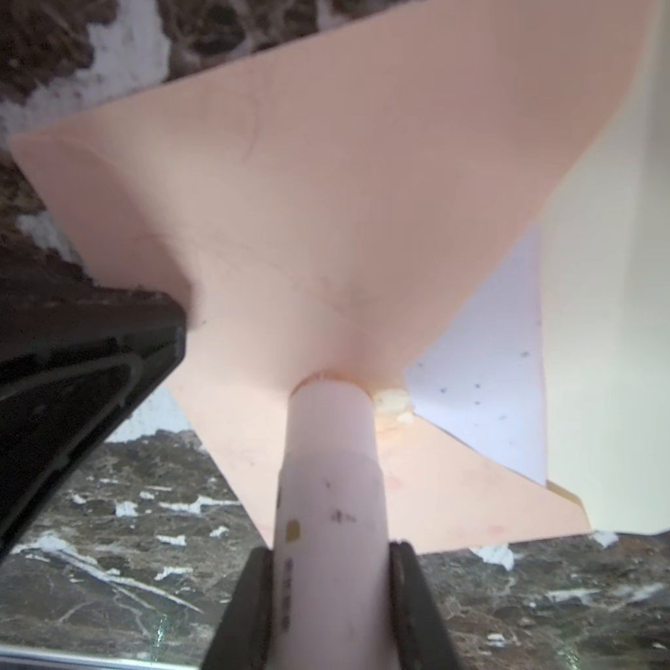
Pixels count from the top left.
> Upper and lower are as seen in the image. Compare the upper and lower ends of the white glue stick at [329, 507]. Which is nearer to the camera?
Lower.
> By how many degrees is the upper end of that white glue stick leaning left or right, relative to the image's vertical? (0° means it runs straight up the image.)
0 degrees.
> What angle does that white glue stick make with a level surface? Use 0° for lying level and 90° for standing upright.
86 degrees.
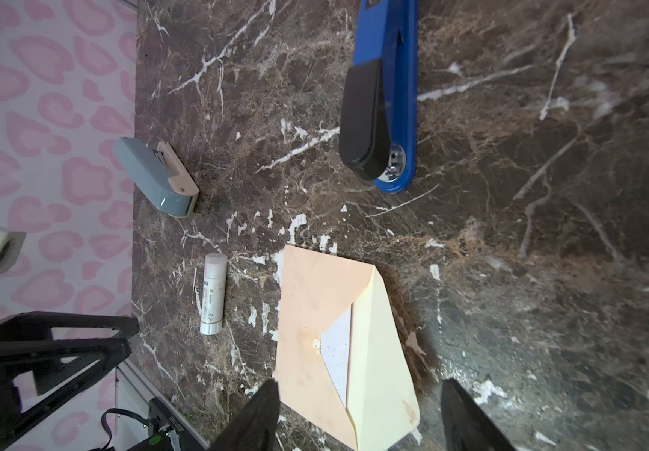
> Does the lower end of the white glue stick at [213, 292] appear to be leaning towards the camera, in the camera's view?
No.
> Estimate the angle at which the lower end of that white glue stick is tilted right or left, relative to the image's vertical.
Left by 3 degrees.
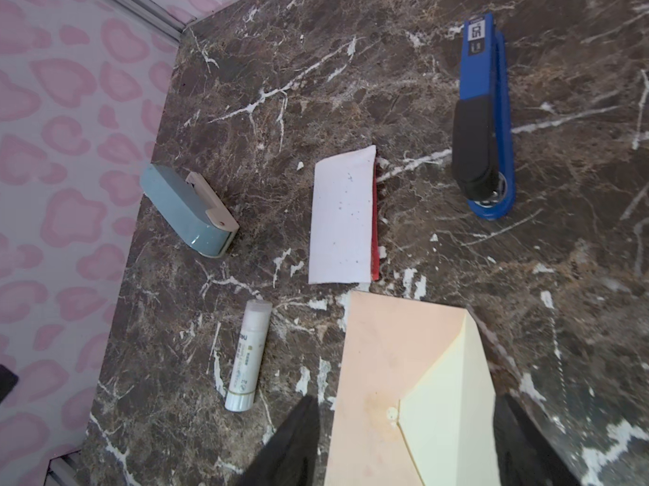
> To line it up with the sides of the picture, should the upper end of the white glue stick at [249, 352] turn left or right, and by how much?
Turn it left by 12 degrees.
